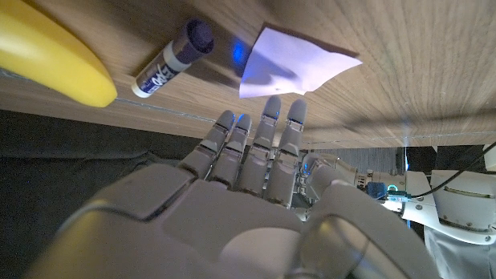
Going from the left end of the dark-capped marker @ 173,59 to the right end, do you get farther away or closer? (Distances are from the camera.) Closer.
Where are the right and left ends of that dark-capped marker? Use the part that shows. 210,26 and 134,94
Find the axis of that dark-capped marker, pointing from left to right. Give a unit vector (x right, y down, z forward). x=0.72, y=-0.11, z=-0.68
